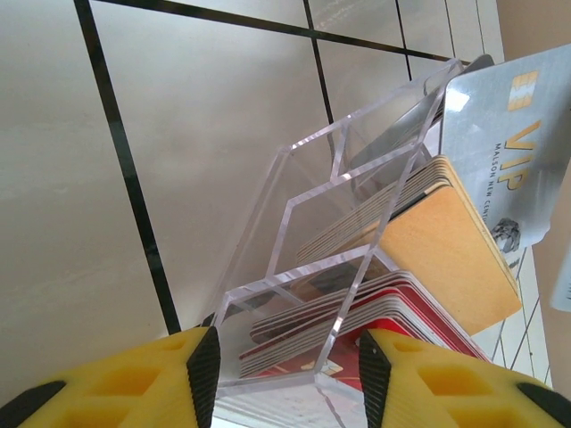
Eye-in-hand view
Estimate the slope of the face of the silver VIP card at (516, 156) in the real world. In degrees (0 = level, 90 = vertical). 45 deg.
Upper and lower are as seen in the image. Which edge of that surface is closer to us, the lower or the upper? The upper edge.
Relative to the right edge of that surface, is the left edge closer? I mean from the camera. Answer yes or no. Yes.
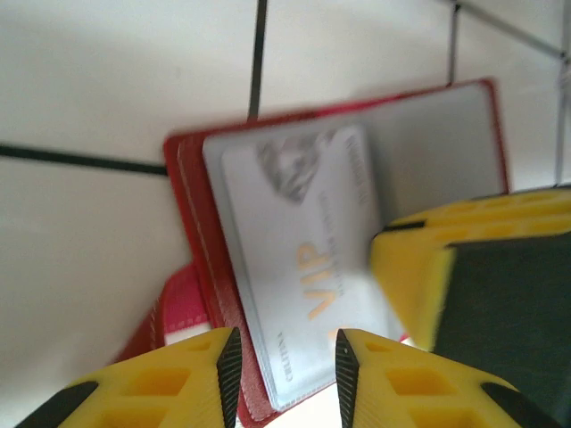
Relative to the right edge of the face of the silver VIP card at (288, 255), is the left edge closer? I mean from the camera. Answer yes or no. Yes.
